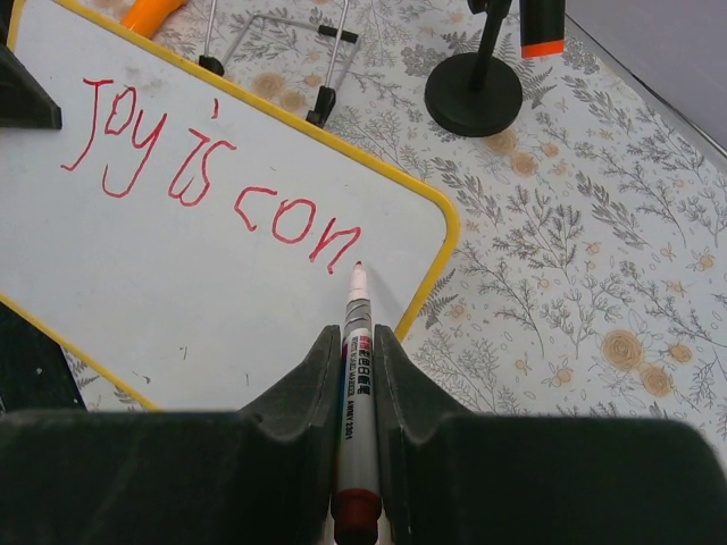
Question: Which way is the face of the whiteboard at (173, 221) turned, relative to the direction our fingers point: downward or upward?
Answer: Up.

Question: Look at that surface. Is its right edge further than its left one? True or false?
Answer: False.

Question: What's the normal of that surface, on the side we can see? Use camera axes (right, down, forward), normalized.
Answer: [-0.23, 0.10, -0.97]

